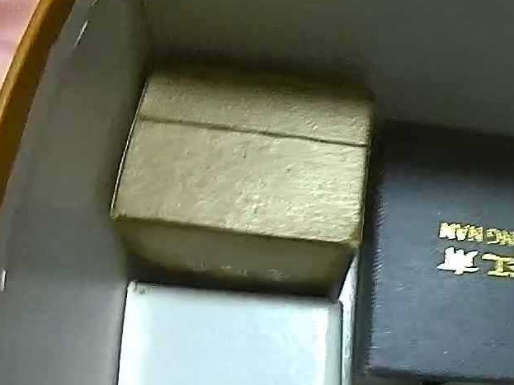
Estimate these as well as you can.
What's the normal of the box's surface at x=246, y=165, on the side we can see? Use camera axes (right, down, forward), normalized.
[0.01, -0.34, -0.94]

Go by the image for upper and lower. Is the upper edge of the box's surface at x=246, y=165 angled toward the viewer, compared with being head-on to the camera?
No.

